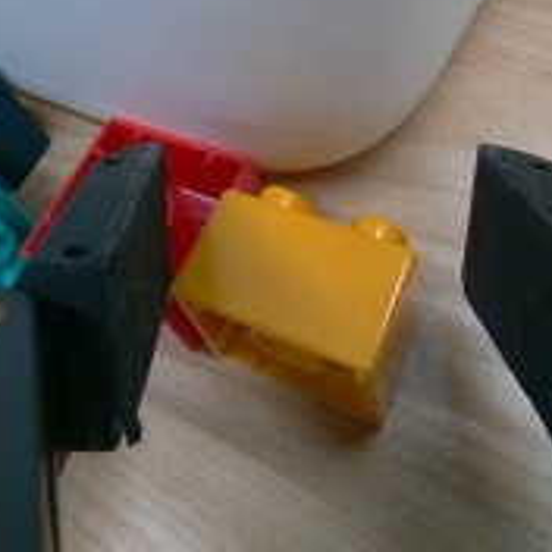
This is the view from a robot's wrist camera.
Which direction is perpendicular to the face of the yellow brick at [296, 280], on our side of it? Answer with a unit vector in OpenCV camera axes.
(-0.15, -0.40, -0.90)

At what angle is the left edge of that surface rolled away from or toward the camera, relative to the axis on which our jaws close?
10° away from the camera.

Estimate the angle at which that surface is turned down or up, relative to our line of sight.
23° up.

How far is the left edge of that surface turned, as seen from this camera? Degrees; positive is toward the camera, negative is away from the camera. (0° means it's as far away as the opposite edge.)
-8

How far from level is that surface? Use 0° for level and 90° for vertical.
1°.

